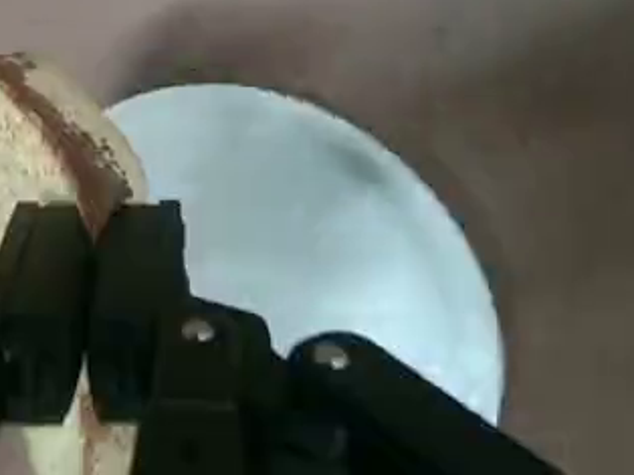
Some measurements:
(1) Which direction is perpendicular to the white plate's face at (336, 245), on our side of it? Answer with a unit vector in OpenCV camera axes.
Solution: x=-0.22, y=0.44, z=-0.87
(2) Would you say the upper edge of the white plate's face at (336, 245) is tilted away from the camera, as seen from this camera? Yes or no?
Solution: No.
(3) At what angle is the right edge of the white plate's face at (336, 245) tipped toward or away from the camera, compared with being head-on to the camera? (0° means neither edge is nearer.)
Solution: 13 degrees toward.
